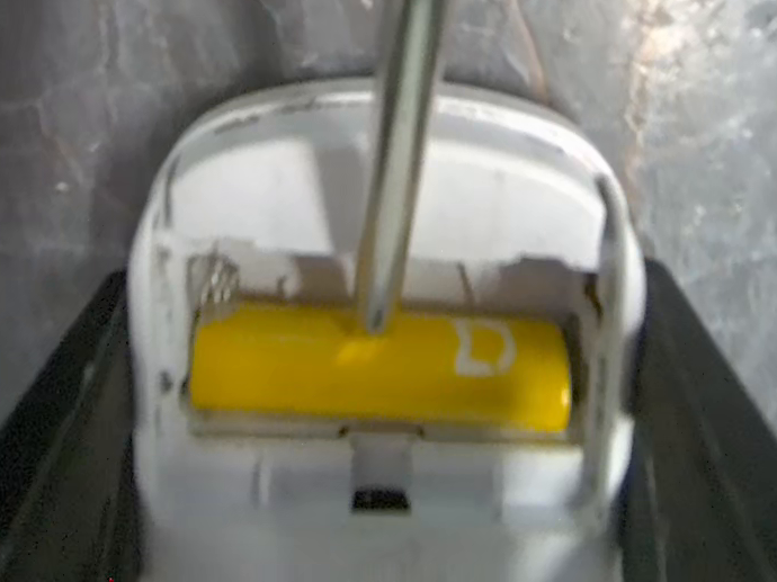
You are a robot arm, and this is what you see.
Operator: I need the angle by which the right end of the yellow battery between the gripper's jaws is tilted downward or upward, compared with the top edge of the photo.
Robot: 4° downward
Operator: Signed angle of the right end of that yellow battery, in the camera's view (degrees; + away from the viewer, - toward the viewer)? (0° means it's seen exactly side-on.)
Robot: 5
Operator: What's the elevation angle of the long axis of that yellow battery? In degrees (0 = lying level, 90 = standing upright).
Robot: 0°
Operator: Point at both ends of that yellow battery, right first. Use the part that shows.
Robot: (x=570, y=382) and (x=191, y=356)
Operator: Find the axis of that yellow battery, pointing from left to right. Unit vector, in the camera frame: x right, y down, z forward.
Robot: [0.99, 0.06, 0.08]
